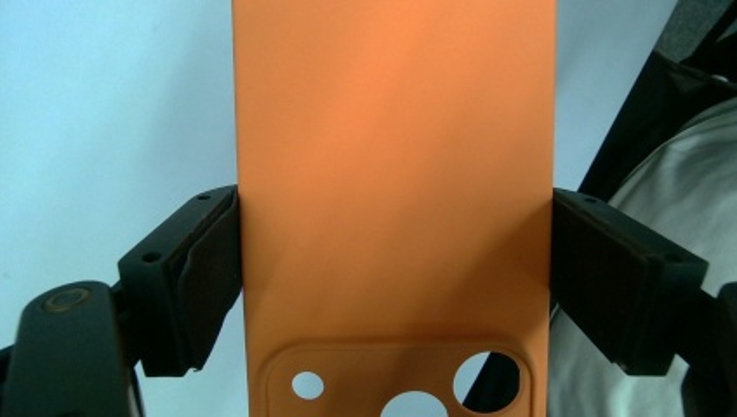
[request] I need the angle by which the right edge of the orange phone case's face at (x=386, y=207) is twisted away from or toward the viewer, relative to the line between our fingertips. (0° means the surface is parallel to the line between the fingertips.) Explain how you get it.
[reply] Normal (right, down, forward): [-0.01, 0.06, -1.00]
Line between the fingertips: [1.00, 0.00, 0.00]
Result: Toward the viewer by 1°.
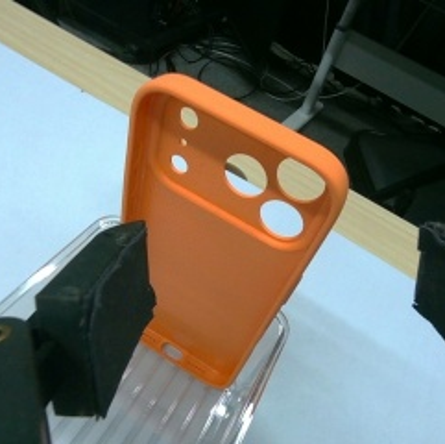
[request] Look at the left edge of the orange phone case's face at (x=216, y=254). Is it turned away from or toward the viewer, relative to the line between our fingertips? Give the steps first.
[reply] Normal (right, down, forward): [-0.46, 0.53, -0.71]
Line between the fingertips: [1.00, 0.01, -0.06]
Result: Away from the viewer.
